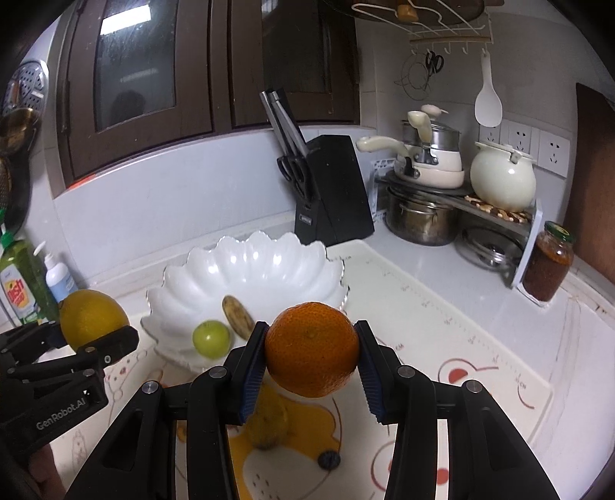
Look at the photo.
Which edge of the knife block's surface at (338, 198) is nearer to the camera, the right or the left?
The left edge.
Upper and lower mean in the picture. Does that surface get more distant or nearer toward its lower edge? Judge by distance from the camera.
More distant.
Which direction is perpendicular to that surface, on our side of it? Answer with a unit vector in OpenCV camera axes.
(0.52, 0.40, -0.76)
